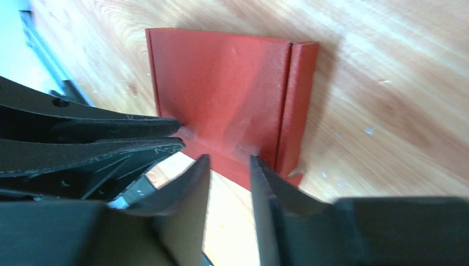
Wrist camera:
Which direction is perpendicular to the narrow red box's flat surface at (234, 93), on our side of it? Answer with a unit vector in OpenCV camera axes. (-0.63, 0.35, -0.69)
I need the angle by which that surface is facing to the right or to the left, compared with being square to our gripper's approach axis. 42 degrees left
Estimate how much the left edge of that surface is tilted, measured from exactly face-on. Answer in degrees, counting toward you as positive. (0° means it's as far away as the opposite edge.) -40
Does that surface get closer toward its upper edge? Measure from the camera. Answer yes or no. yes
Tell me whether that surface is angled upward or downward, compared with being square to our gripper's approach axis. up
